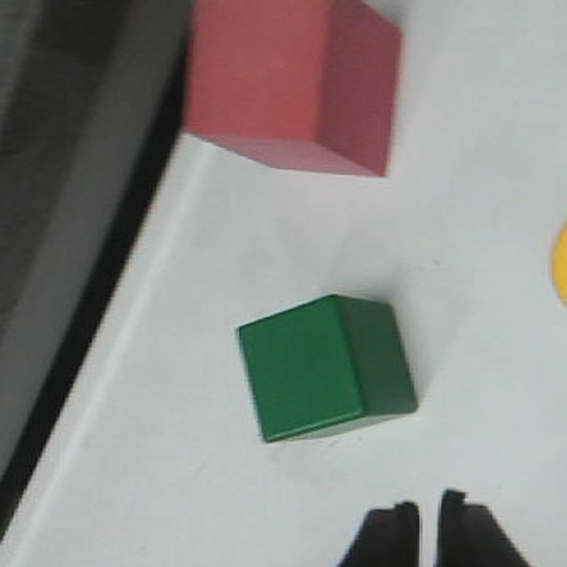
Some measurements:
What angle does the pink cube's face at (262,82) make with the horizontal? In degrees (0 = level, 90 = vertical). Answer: 2 degrees
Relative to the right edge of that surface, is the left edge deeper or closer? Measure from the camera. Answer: Deeper
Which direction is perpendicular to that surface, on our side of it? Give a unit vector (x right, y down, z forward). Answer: (-0.58, -0.07, -0.81)
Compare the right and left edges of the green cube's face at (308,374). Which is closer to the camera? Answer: Right
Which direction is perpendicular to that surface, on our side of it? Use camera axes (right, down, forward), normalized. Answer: (-0.58, -0.08, -0.81)
